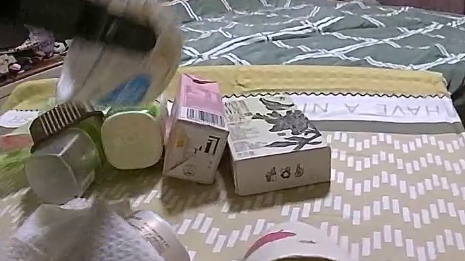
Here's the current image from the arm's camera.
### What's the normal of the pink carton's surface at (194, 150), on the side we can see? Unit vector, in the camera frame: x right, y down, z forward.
x=0.04, y=0.37, z=-0.93

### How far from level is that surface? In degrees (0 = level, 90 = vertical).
87°.

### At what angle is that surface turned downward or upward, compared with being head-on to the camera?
Downward by 24°.

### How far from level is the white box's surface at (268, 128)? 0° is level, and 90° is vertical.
2°.

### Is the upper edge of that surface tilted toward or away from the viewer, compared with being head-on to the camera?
Away from the viewer.

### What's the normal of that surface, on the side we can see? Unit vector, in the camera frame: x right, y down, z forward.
x=-0.07, y=-0.91, z=-0.41

